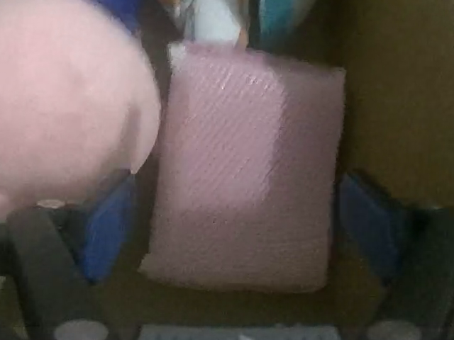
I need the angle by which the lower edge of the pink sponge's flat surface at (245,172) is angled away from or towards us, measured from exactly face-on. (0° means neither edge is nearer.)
3 degrees away
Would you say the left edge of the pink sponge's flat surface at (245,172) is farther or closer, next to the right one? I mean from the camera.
closer
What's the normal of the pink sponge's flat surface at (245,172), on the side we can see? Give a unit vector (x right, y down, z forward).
(0.19, 0.04, -0.98)
